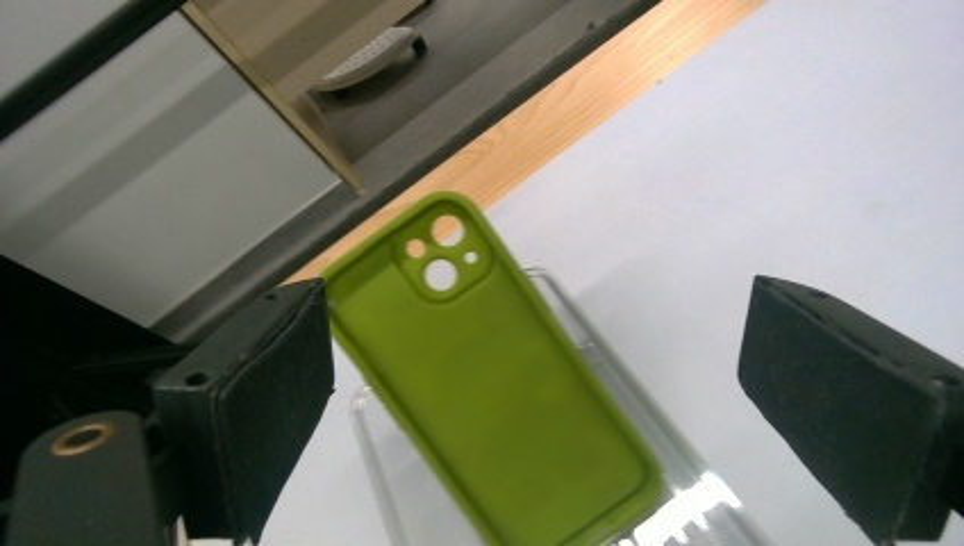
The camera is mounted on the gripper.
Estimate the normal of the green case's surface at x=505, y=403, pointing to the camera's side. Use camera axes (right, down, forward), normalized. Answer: x=-0.03, y=0.06, z=-1.00
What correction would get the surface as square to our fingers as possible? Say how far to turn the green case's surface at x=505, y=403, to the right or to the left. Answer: Turn it right by 1 deg
